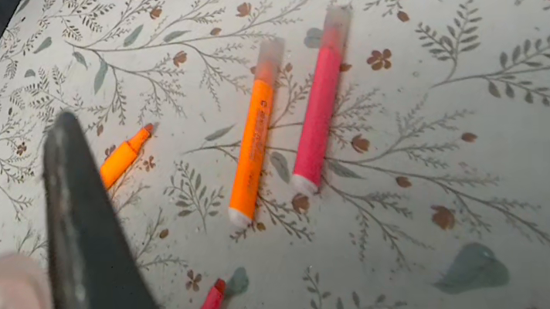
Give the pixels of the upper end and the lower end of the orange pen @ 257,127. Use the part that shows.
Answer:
273,36 and 239,227
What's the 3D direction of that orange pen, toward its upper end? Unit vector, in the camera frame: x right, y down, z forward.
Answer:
(0.24, -0.87, 0.42)
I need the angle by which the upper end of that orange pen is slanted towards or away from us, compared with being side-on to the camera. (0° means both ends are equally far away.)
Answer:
27° away
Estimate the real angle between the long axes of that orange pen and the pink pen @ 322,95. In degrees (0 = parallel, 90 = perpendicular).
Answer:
5°
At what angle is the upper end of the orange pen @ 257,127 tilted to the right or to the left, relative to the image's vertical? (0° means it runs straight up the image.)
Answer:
10° right
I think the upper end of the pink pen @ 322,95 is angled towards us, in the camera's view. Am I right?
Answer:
no
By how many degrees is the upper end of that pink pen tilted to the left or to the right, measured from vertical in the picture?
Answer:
11° right
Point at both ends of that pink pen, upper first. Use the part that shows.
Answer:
340,4 and 303,193
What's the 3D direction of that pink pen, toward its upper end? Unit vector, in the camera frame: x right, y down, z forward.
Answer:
(0.31, -0.87, 0.37)
